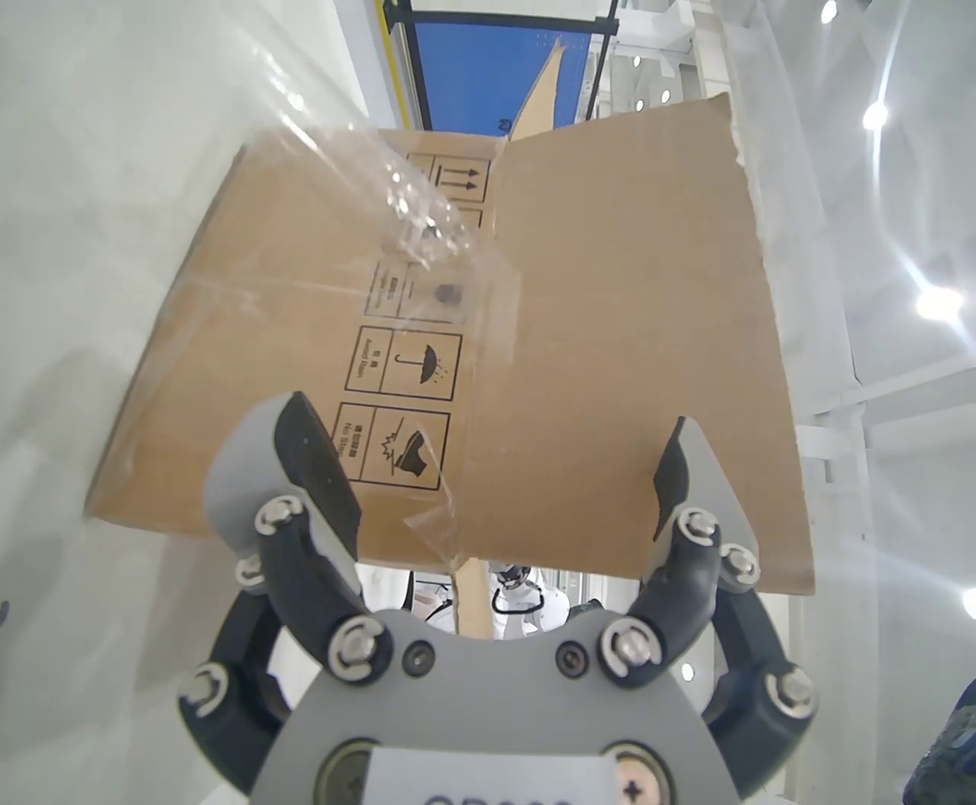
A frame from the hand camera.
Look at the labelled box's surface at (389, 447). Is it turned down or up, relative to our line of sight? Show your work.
Normal (right, down, forward): [-0.03, -0.30, -0.95]
Result: Up.
